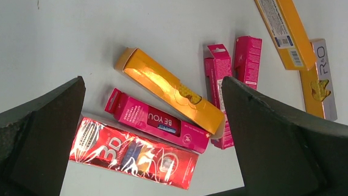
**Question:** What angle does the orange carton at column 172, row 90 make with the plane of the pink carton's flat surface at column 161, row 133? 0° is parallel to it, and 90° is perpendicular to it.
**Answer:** 2 deg.

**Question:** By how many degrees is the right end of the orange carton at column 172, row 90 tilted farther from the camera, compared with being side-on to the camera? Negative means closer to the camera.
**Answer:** 31

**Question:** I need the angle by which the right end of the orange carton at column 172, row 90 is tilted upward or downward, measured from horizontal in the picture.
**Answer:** 37 deg downward.

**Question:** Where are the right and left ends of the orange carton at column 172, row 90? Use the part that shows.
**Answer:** column 225, row 130 and column 123, row 53

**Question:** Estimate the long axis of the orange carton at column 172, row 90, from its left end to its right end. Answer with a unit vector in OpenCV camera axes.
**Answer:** (0.70, 0.51, 0.50)

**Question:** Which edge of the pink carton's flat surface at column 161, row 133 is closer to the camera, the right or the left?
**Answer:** The left edge.

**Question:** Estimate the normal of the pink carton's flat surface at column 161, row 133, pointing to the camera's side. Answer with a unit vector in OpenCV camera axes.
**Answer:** (0.49, 0.10, -0.87)

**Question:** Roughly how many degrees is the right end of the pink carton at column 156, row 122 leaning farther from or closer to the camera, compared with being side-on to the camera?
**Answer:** 29 deg farther from the camera.

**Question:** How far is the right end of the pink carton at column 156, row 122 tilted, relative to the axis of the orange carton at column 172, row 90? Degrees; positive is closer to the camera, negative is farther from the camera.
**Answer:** 2

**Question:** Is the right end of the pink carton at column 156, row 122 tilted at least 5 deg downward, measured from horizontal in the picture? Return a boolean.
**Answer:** True

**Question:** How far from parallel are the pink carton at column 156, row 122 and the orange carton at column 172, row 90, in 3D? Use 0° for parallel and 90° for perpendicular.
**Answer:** 9 deg.

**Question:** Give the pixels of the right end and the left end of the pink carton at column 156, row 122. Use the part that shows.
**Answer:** column 207, row 144 and column 107, row 101

